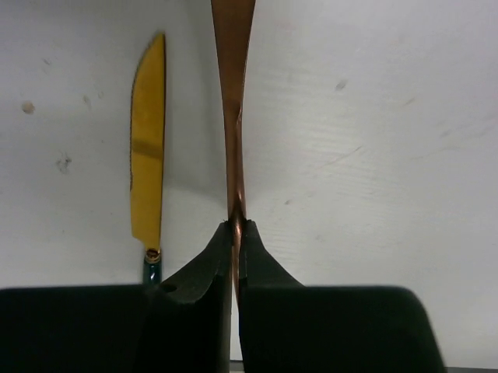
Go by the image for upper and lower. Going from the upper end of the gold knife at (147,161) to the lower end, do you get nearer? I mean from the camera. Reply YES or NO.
NO
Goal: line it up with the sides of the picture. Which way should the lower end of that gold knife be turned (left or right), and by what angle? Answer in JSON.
{"turn": "none", "degrees": 0}
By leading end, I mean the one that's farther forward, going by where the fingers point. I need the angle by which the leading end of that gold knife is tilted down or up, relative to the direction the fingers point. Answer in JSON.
{"direction": "up", "degrees": 75}
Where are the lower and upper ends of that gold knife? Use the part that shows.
(148,284) and (149,31)
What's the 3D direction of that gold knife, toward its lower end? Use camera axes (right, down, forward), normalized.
x=-0.19, y=0.81, z=0.55
